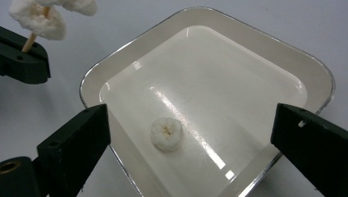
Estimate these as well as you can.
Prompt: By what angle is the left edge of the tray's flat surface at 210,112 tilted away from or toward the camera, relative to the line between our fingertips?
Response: away by 10 deg

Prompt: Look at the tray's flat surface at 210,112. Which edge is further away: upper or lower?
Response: upper

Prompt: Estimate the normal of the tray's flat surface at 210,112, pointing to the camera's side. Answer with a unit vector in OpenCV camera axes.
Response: [-0.16, -0.54, -0.83]

